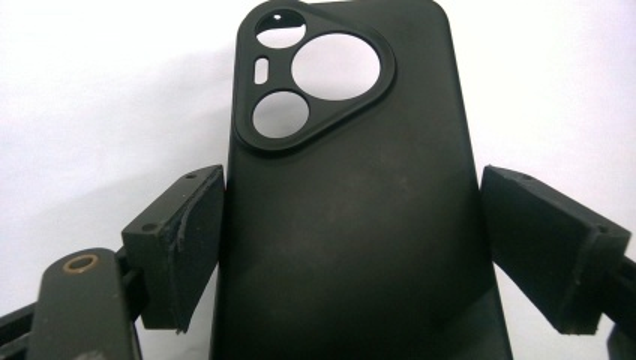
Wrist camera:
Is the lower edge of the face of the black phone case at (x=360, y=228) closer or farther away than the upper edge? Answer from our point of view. closer
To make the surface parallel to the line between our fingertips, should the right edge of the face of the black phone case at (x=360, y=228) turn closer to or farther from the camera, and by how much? turn it 2 degrees farther from the camera
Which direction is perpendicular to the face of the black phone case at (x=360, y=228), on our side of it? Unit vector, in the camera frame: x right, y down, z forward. (-0.03, -0.34, -0.94)
